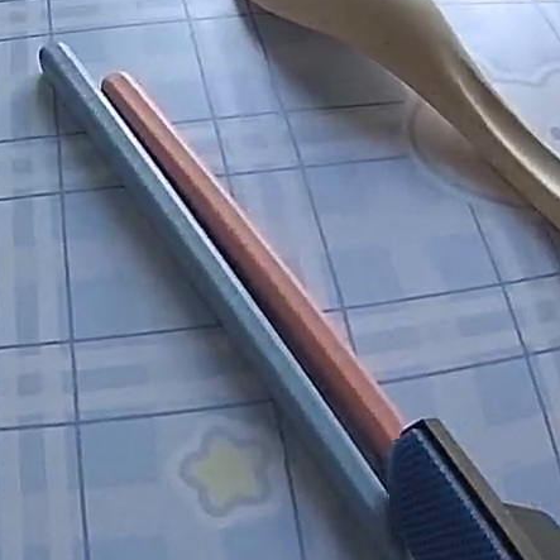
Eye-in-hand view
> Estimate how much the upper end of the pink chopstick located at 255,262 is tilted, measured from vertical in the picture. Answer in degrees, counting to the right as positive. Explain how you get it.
Ends: upper 107,72; lower 397,455
Result: -37
